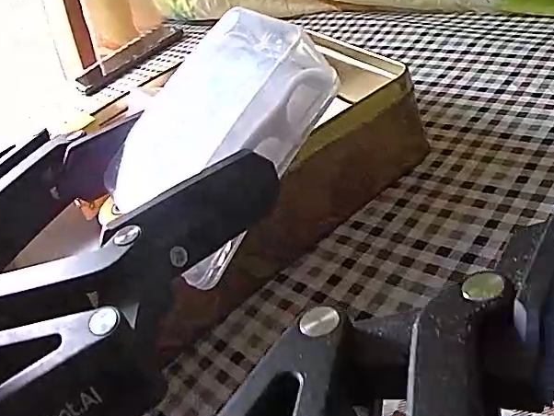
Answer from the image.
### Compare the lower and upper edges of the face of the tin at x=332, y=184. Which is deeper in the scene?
Lower.

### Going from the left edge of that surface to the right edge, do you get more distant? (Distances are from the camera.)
Yep.

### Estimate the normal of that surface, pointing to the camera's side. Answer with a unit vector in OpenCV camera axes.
(0.48, 0.35, -0.81)

